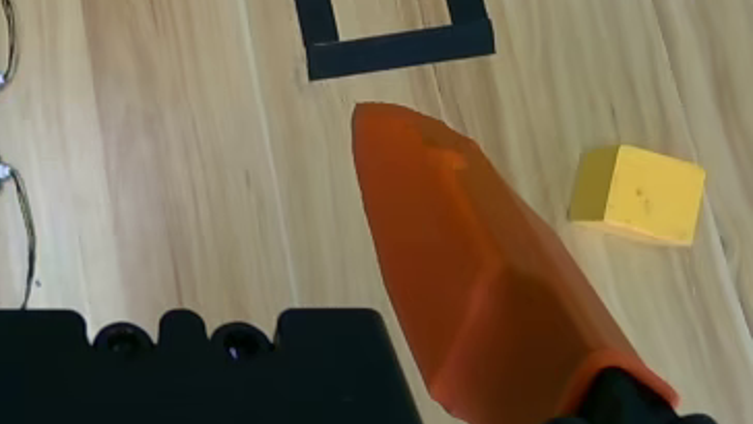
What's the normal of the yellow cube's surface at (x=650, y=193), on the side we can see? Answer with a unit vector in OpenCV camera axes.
[0.22, -0.04, -0.97]
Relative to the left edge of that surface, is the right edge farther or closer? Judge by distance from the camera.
Farther
